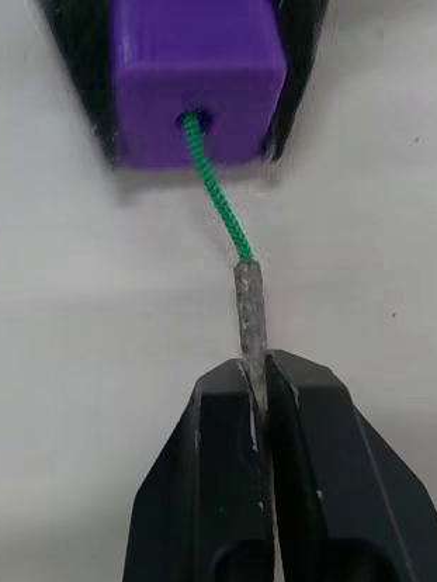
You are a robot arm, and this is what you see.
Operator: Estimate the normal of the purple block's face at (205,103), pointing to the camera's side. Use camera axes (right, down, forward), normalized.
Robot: (0.15, 0.89, -0.43)
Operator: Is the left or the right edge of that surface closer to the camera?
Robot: left
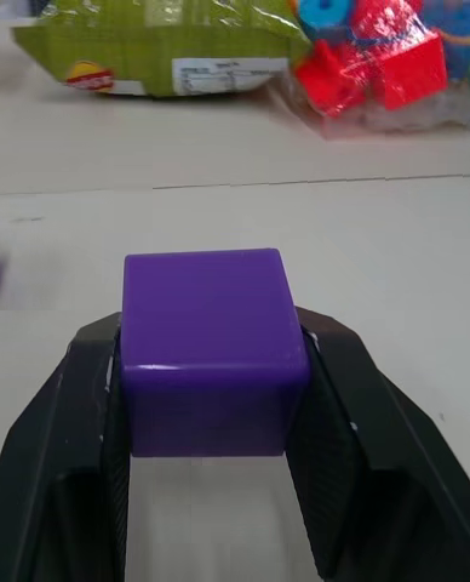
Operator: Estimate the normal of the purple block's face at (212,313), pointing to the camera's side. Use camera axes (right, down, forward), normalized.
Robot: (0.08, -0.72, -0.69)
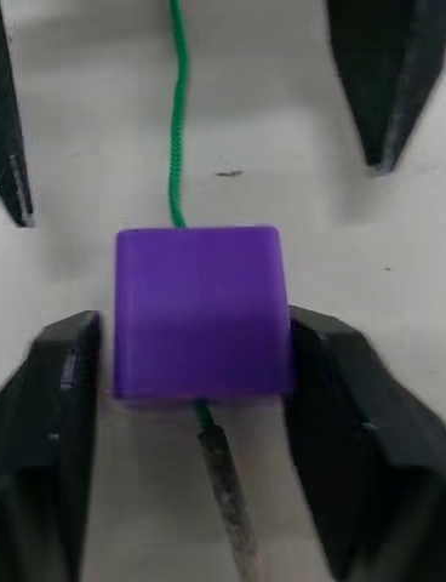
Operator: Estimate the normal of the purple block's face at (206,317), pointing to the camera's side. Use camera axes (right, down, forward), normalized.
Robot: (0.12, -0.31, -0.94)
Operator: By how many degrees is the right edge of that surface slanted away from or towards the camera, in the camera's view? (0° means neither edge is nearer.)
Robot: 5° away
